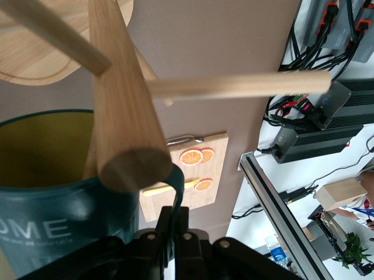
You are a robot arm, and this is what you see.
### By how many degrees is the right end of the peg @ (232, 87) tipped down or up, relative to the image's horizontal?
4° up

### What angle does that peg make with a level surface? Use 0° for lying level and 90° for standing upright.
19°

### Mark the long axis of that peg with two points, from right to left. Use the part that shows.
(331, 81) and (146, 92)

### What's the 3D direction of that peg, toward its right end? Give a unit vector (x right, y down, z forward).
(1.00, -0.05, -0.08)

